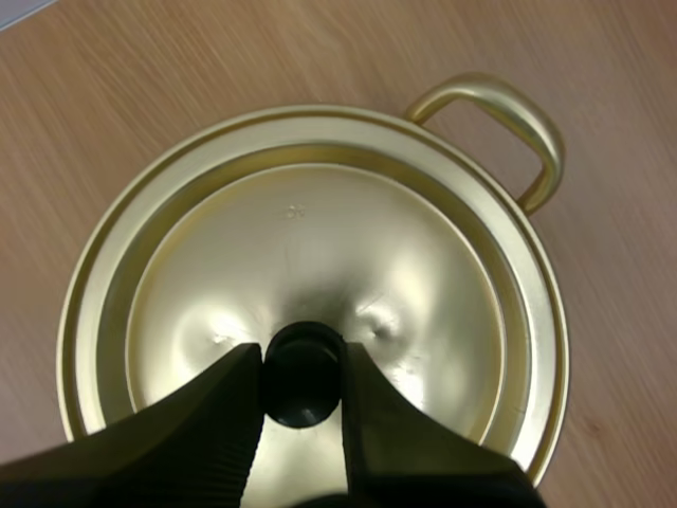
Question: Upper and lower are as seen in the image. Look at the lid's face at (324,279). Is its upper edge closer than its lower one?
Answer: yes

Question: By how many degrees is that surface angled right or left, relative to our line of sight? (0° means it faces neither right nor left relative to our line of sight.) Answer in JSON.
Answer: {"direction": "left", "degrees": 4}

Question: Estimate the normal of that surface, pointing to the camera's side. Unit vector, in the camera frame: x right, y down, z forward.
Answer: (-0.04, 0.10, -0.99)

